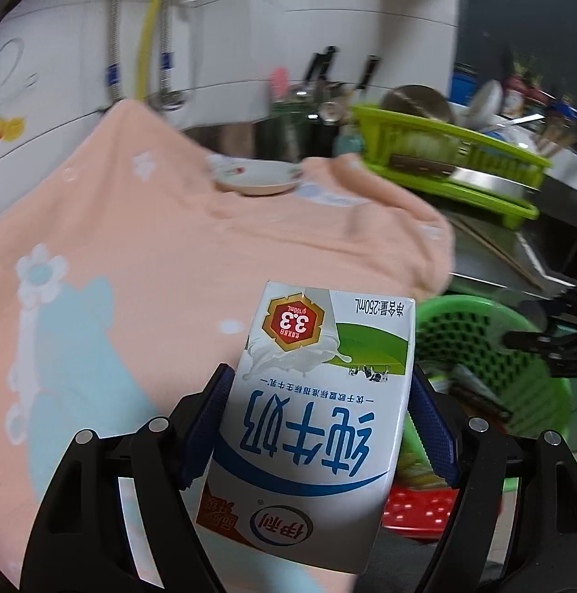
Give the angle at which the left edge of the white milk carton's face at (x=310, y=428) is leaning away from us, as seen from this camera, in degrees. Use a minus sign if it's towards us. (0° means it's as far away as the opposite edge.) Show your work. Normal (right, down, forward): [-0.20, -0.52, -0.83]
Result: 8
